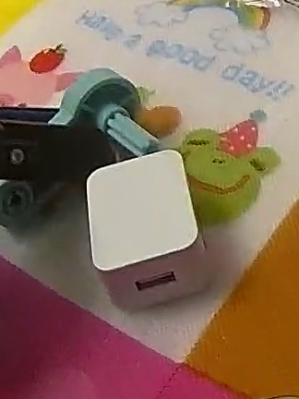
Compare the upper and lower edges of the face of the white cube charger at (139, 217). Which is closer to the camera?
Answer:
Lower.
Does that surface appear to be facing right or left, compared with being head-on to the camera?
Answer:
Left.
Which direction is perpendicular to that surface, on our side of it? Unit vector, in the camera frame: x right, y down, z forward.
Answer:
x=-0.25, y=-0.67, z=-0.70
